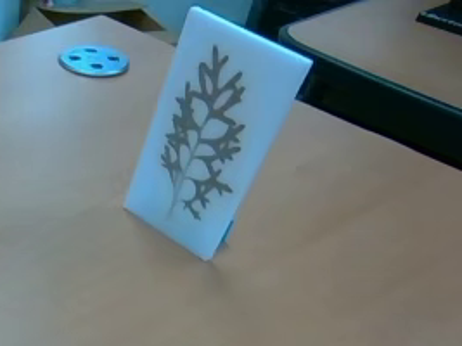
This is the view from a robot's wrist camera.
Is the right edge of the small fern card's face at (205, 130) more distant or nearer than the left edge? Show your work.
Normal (right, down, forward): [-0.48, 0.24, -0.85]
Result: nearer
